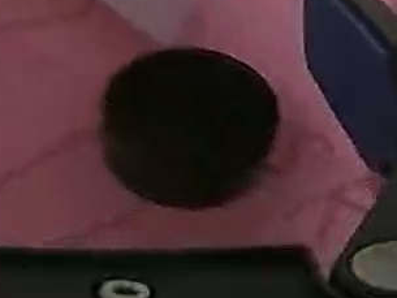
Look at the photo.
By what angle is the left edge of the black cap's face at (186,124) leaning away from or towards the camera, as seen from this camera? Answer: Towards by 10 deg.
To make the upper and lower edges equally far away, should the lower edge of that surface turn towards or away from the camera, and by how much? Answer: Turn it away from the camera by 32 deg.
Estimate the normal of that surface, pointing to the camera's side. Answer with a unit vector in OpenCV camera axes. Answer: [0.15, -0.50, -0.85]
